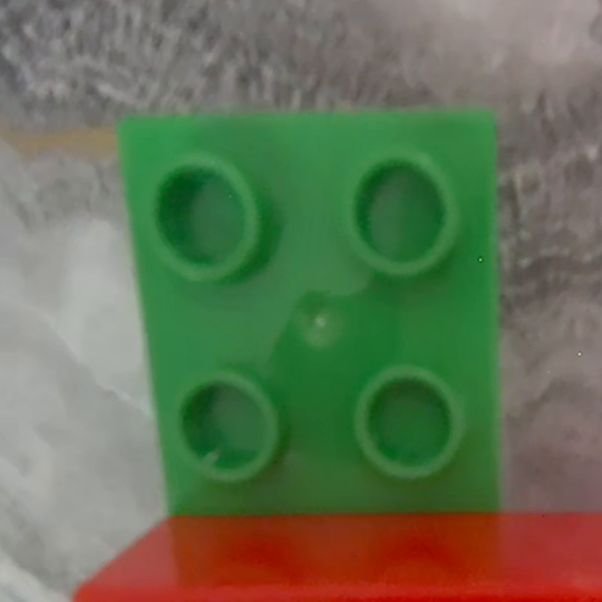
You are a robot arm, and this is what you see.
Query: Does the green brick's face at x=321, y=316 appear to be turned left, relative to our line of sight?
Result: yes
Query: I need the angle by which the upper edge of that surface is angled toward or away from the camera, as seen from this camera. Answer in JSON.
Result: {"direction": "toward", "degrees": 2}
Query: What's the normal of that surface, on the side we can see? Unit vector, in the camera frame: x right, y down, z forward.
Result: (-0.24, 0.02, -0.97)
